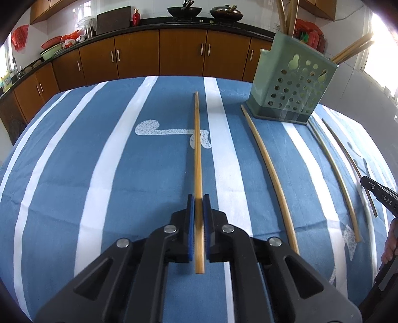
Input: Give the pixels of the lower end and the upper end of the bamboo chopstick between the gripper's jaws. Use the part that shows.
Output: (200, 273) and (196, 91)
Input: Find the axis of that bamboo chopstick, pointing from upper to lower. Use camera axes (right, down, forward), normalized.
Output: (0.02, 0.74, -0.67)
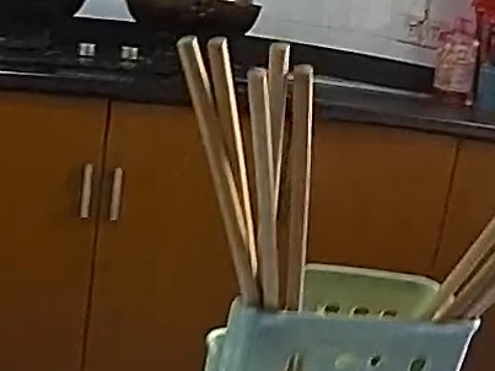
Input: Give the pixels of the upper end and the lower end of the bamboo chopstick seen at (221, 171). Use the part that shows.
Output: (185, 37) and (252, 306)
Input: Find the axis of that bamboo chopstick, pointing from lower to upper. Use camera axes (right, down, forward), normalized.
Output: (-0.21, -0.90, -0.37)
